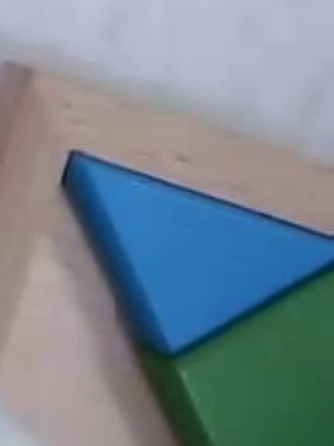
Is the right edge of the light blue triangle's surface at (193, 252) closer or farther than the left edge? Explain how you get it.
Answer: Normal (right, down, forward): [0.56, 0.22, -0.80]
Result: Farther
